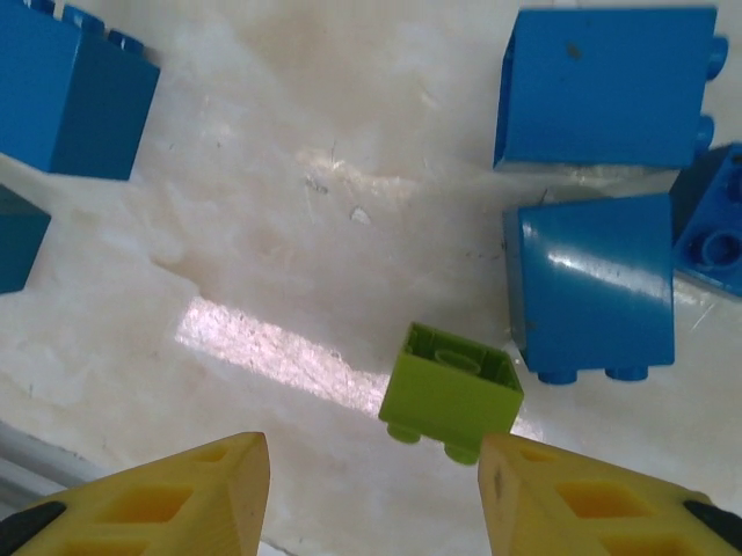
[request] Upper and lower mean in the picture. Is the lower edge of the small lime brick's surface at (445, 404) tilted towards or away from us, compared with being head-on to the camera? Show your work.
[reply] Normal (right, down, forward): (-0.18, 0.14, -0.97)
Result: away from us
